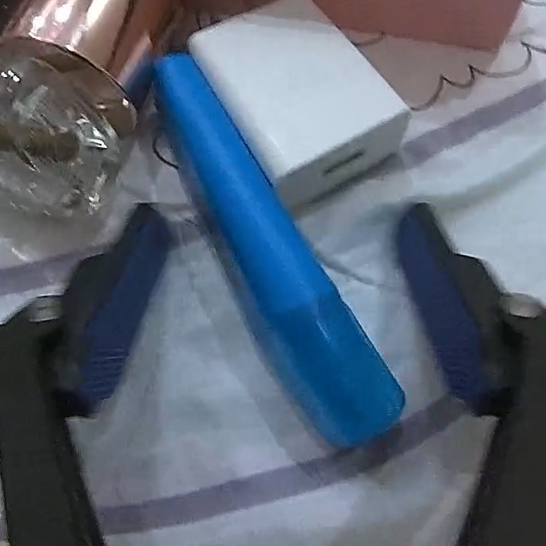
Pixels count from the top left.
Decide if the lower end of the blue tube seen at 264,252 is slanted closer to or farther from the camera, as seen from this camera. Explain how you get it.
Ends: lower 370,439; upper 167,56
Axis, upper to lower (right, down, forward): [0.45, 0.87, -0.19]
Result: closer

